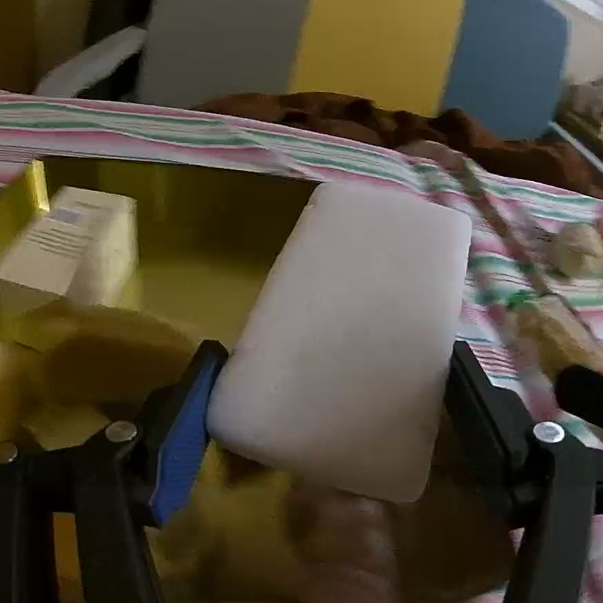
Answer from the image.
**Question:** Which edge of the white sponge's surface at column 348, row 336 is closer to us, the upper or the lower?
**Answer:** Lower

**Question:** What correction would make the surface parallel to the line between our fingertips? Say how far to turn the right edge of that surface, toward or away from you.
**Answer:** Turn it away from me by 3 deg

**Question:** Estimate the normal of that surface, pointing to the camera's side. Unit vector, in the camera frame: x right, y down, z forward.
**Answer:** (-0.10, -0.54, -0.83)

